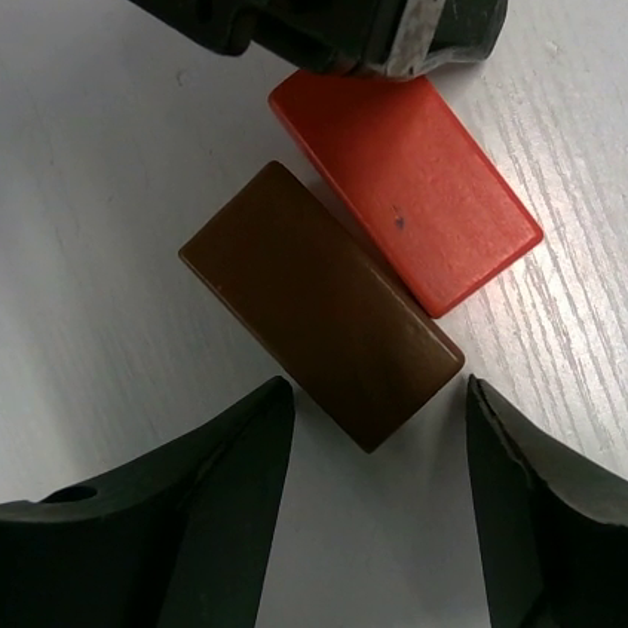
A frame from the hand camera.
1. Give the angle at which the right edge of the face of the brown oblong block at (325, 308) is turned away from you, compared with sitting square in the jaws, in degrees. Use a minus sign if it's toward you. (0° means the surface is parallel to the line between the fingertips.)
-2
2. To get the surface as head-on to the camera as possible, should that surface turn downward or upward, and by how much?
0 degrees
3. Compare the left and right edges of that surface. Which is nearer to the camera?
the right edge
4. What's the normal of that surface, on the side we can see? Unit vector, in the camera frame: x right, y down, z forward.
x=-0.18, y=0.01, z=-0.98
